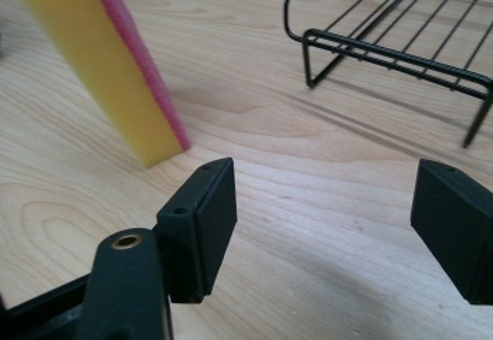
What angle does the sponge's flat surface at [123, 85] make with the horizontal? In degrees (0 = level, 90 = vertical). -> 90 degrees
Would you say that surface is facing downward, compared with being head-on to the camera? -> yes
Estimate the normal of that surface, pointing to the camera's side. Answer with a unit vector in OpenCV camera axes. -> (0.38, 0.67, -0.63)
